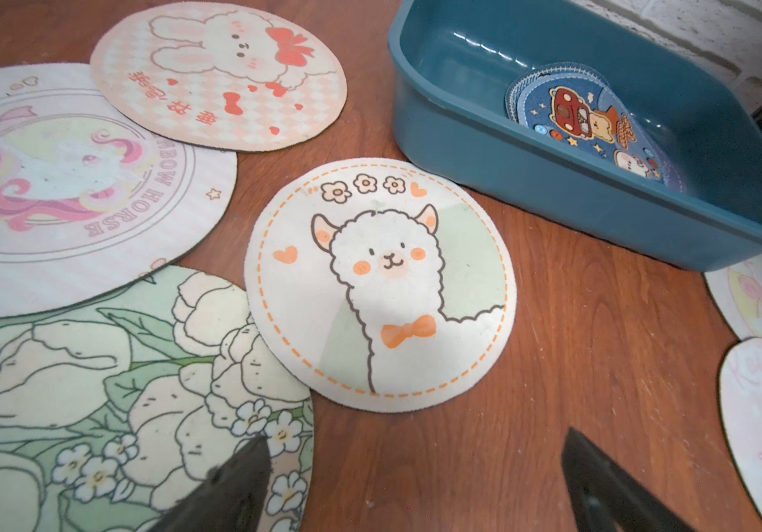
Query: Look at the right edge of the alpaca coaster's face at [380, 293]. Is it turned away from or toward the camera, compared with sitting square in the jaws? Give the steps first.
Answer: Normal (right, down, forward): x=0.14, y=-0.48, z=-0.87
Line between the fingertips: x=0.99, y=-0.01, z=-0.13
Result: Away.
